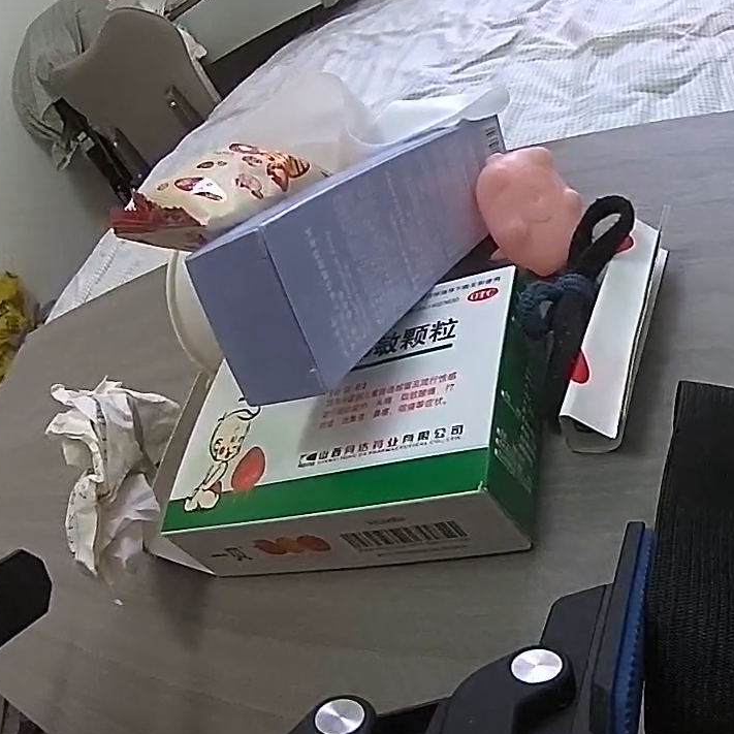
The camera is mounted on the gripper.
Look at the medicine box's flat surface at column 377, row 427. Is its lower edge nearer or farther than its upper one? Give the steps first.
Normal (right, down, forward): x=-0.52, y=-0.63, z=-0.57
Result: Nearer
